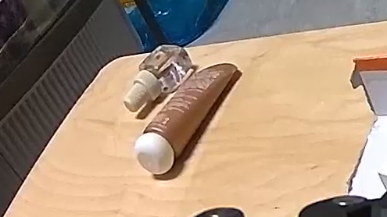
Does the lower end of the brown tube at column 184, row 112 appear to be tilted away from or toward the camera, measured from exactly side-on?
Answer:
Toward
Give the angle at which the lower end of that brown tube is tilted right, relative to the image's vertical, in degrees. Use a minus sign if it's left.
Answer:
-38
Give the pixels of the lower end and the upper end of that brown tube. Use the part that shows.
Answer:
column 143, row 167 and column 228, row 59
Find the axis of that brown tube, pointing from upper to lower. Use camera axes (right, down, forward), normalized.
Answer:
(-0.49, 0.59, -0.64)
